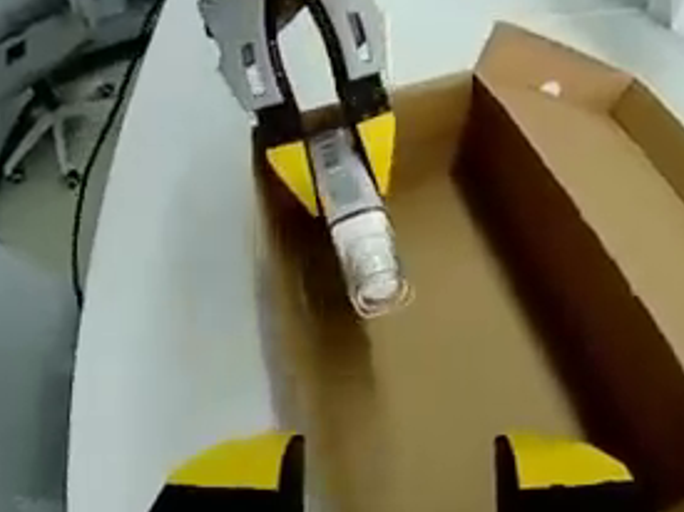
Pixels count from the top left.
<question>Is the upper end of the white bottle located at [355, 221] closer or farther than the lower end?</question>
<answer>Farther.</answer>
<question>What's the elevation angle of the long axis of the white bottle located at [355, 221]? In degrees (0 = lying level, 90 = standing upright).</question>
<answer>3°.</answer>
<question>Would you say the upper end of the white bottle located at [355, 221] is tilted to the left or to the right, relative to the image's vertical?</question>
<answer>To the left.</answer>
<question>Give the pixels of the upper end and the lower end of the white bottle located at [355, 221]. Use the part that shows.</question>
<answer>[324, 132] and [387, 310]</answer>
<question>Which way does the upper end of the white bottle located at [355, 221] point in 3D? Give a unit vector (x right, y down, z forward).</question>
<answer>(-0.25, -0.78, 0.57)</answer>
